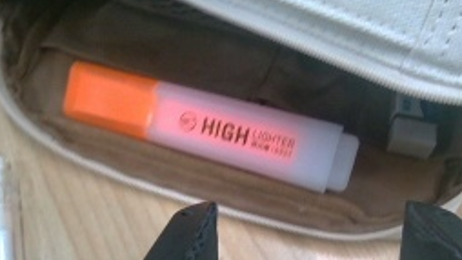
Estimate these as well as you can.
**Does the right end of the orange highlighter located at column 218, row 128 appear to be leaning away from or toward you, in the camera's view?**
Toward me.

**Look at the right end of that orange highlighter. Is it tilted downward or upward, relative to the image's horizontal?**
Downward.

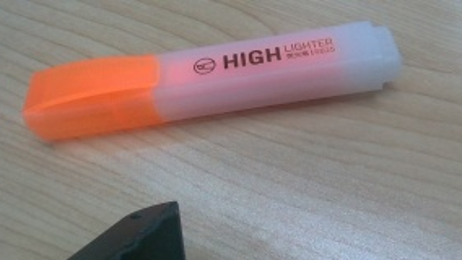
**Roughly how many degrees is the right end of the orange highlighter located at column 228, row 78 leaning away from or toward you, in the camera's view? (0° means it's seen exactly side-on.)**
Toward me by 8°.

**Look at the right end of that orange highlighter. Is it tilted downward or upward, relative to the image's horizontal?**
Upward.

